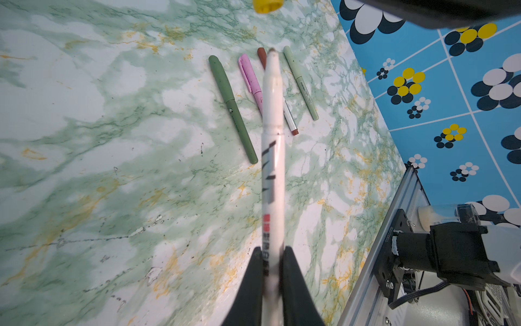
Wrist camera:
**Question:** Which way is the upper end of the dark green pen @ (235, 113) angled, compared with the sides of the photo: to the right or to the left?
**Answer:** Left

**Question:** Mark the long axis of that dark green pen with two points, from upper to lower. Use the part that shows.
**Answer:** (211, 55) and (255, 163)

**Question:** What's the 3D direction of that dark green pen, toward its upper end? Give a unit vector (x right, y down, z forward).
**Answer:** [-0.40, -0.92, -0.04]

